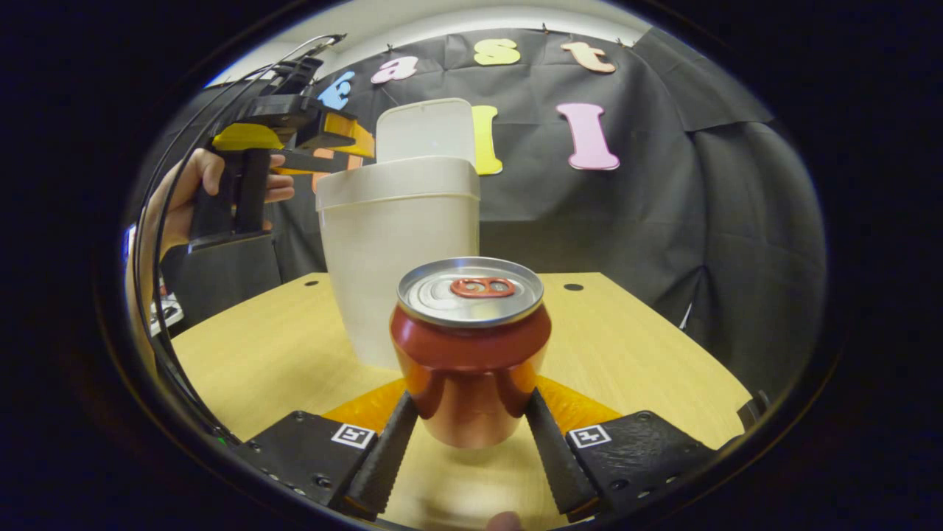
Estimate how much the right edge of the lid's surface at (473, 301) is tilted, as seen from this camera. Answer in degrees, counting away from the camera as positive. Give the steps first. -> Normal (right, down, forward): (0.01, -0.90, -0.44)
Result: 1
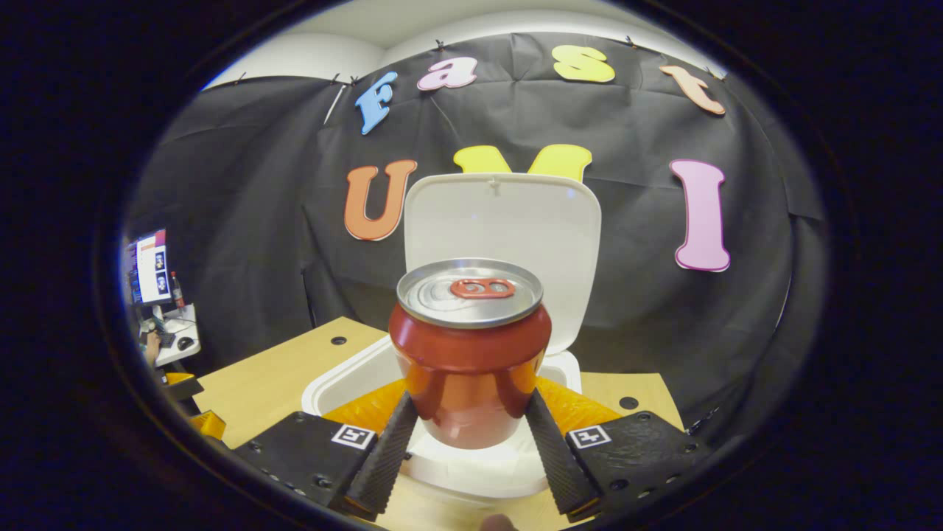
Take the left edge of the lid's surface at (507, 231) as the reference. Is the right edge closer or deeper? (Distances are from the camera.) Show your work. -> Normal (right, down, forward): (-0.35, 0.27, -0.90)
Result: Closer
